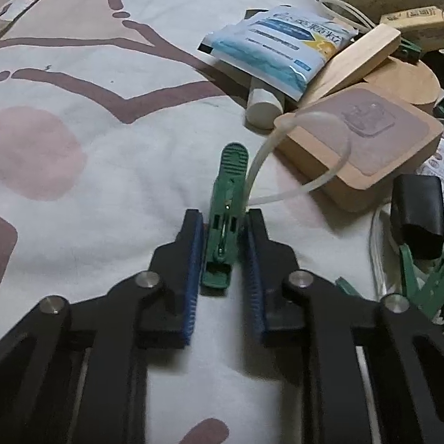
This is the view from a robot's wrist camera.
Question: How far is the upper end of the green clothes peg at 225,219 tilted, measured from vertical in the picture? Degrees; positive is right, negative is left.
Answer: 9

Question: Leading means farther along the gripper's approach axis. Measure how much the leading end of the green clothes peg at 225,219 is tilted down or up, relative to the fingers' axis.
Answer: up by 48°

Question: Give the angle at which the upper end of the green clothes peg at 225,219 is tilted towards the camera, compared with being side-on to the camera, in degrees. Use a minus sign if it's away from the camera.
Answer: -13

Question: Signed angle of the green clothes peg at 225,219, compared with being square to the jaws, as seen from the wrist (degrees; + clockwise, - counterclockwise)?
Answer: 12

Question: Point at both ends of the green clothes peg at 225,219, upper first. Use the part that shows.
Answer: 237,142 and 212,296

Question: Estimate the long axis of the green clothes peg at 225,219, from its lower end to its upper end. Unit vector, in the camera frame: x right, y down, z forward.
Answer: (0.15, -0.97, 0.21)

